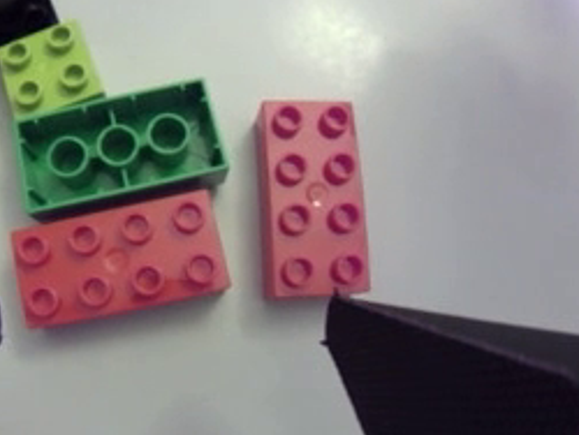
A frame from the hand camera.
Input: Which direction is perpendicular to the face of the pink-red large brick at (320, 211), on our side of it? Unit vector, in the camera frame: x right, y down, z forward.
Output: [0.23, -0.17, -0.96]
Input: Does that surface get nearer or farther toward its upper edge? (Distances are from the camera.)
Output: Farther.
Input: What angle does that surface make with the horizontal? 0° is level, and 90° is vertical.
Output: 2°.
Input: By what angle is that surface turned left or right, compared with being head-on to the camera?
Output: Right by 17°.
